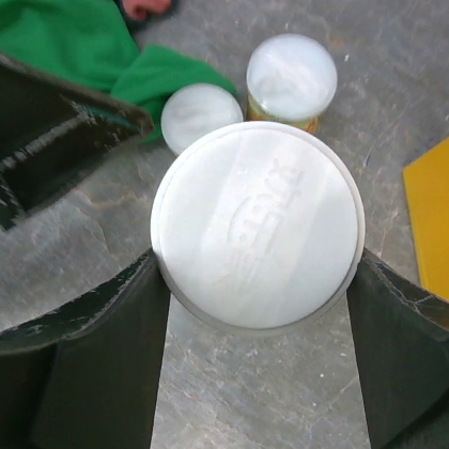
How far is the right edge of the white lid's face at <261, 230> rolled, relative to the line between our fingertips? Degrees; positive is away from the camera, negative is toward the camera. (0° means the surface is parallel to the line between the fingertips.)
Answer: 0
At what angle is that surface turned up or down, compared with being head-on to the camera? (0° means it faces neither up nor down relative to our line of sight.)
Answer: 0°
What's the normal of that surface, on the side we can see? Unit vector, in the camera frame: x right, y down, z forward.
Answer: (-0.09, -0.01, -1.00)
